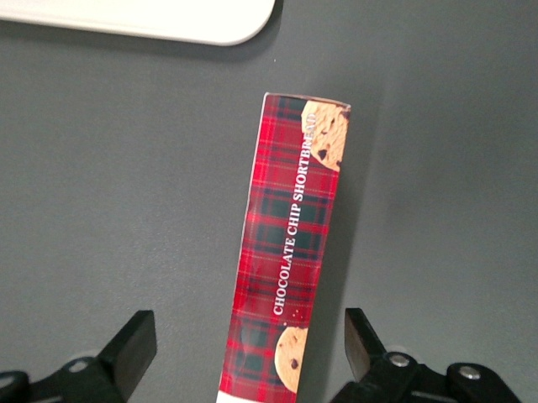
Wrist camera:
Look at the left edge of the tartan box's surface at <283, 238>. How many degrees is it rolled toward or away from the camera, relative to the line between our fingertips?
Away from the camera by 3°

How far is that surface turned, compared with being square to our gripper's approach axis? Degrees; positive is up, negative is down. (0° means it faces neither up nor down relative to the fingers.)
8

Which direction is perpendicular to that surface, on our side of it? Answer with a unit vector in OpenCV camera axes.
(-0.05, 0.02, -1.00)

